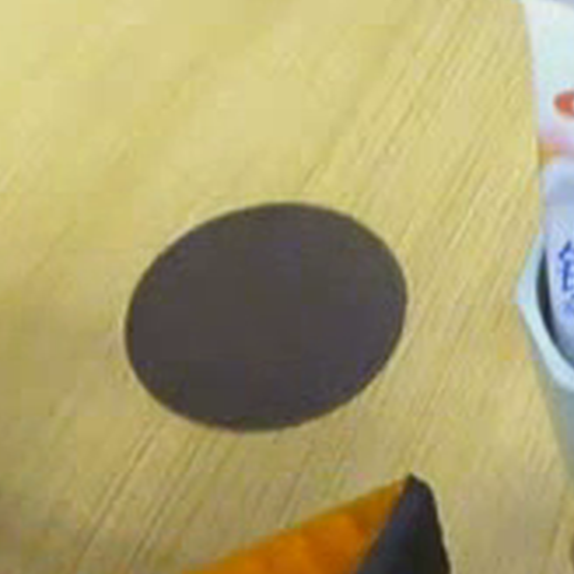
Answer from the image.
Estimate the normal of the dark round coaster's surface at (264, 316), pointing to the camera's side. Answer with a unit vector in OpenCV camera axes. x=-0.24, y=-0.61, z=-0.76
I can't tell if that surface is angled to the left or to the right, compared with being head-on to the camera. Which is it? to the left
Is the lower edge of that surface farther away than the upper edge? no
